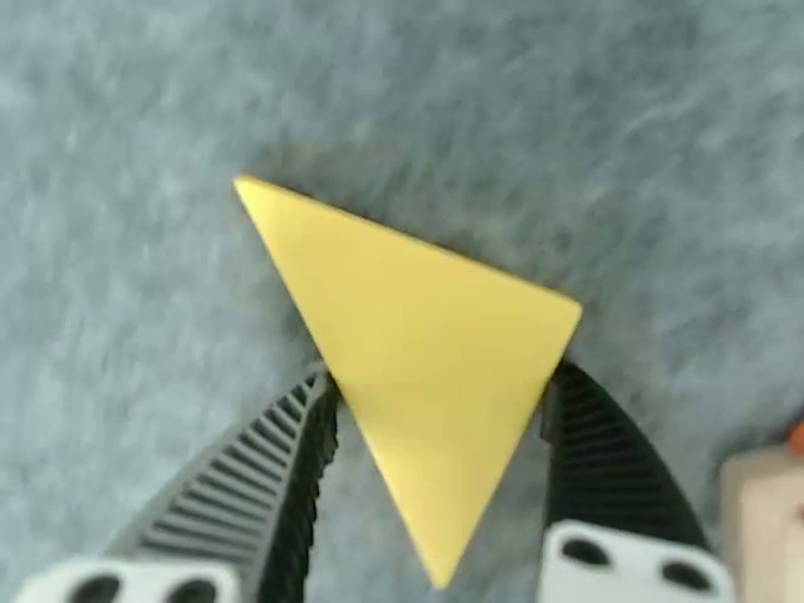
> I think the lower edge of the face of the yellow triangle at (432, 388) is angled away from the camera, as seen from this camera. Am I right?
yep
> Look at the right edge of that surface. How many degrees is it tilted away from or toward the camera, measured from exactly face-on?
4 degrees away
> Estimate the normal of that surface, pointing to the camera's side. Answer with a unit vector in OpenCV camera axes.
[0.01, 0.27, -0.96]
